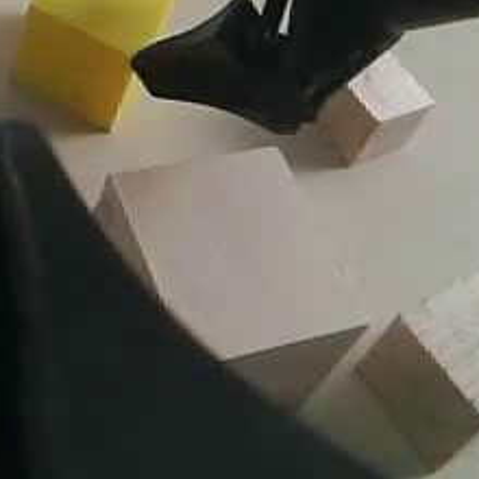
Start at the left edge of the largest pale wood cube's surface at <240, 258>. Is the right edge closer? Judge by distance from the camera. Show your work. Normal (right, down, forward): [0.32, -0.52, -0.79]
Result: No.
